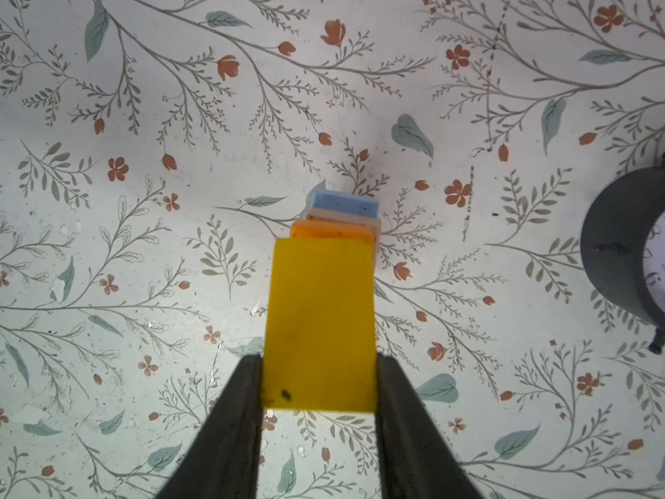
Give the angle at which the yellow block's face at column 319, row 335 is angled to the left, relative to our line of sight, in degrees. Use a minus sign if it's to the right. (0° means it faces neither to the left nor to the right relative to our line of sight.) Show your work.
Normal (right, down, forward): [-0.01, -0.31, -0.95]
Result: 3
